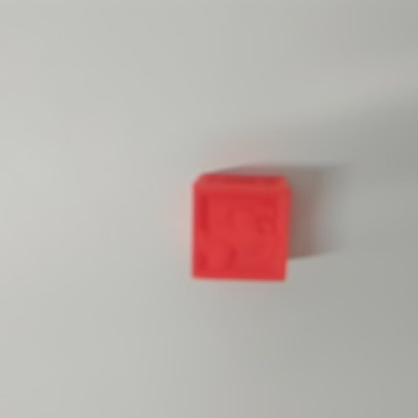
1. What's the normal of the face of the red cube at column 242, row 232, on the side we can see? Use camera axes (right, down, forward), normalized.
x=-0.06, y=0.10, z=-0.99
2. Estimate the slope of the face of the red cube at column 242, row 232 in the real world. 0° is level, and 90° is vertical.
2°
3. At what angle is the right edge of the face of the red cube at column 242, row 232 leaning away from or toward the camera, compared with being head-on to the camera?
1° toward the camera
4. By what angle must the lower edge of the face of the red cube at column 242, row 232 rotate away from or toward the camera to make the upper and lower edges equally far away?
turn it 8° toward the camera
